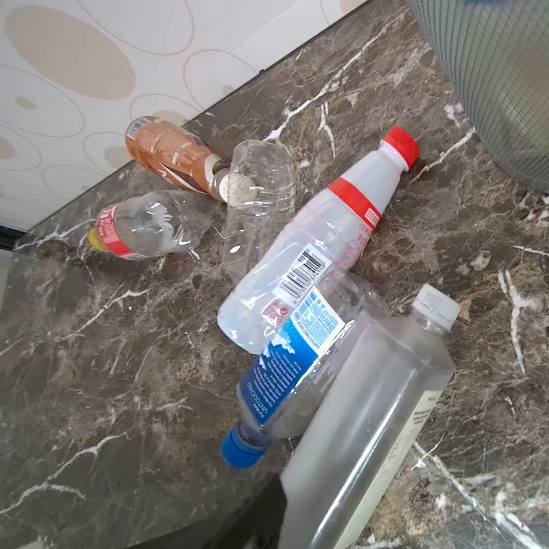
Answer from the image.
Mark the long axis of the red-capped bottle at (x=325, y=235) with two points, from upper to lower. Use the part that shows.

(x=414, y=140) and (x=227, y=338)

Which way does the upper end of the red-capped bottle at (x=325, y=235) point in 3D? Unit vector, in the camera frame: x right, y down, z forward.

x=0.66, y=-0.73, z=-0.14

